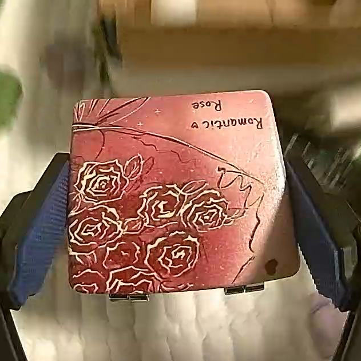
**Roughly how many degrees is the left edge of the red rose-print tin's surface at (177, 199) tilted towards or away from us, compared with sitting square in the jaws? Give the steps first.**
Normal (right, down, forward): (0.01, -0.24, -0.97)
Line between the fingertips: (1.00, 0.00, 0.02)
Result: 1 degree away

